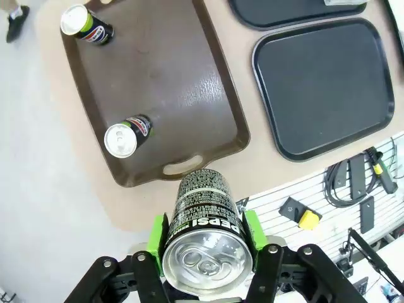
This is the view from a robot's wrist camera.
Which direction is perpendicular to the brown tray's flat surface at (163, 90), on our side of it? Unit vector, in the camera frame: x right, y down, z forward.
(-0.01, 0.27, -0.96)

